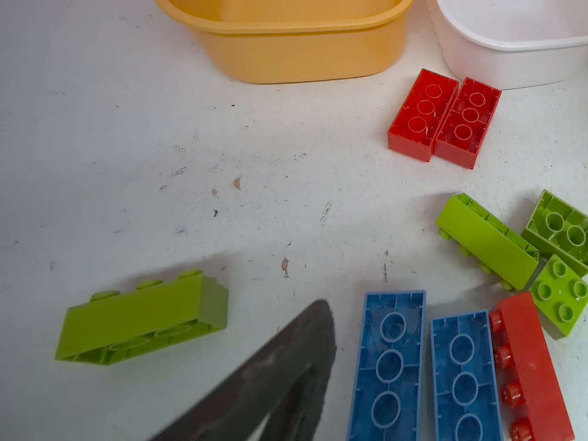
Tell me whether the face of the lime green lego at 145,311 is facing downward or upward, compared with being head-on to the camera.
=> Up
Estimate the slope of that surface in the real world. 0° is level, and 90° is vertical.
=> 2 degrees
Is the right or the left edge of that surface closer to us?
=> Right
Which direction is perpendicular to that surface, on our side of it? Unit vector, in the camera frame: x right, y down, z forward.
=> (-0.24, -0.35, -0.91)
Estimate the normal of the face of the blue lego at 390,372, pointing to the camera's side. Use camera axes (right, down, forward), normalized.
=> (-0.29, -0.34, -0.89)
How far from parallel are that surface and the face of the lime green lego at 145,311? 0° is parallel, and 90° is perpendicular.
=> 3 degrees
